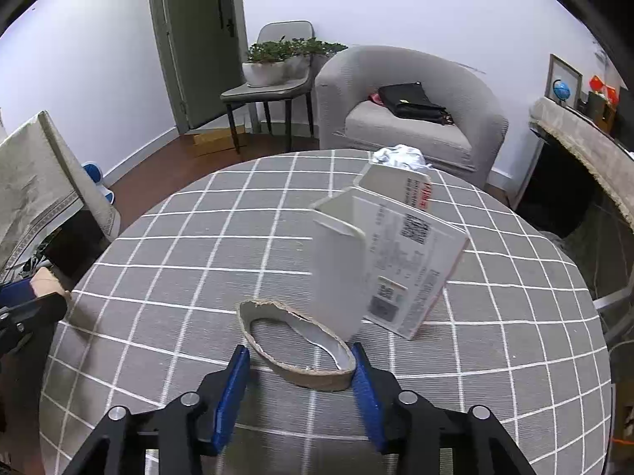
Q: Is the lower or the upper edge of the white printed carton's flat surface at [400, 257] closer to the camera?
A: Upper
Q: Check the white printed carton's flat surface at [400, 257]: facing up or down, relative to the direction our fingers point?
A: Down
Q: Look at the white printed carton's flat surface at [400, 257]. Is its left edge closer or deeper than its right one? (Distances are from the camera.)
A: Deeper
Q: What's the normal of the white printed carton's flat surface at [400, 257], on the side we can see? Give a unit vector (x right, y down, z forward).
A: [-0.50, 0.50, -0.70]
